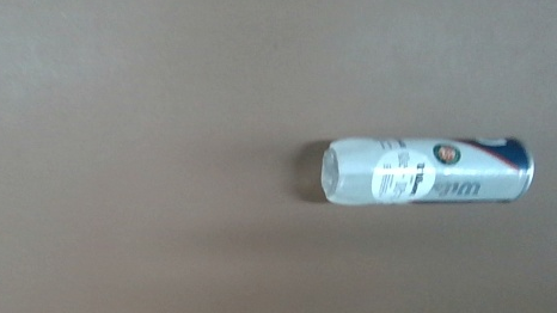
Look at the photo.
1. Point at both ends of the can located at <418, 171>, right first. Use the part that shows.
<533, 170> and <321, 172>
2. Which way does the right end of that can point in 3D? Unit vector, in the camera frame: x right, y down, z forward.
x=0.98, y=0.00, z=0.22
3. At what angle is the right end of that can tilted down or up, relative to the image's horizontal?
1° up
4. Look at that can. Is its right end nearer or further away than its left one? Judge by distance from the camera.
further away
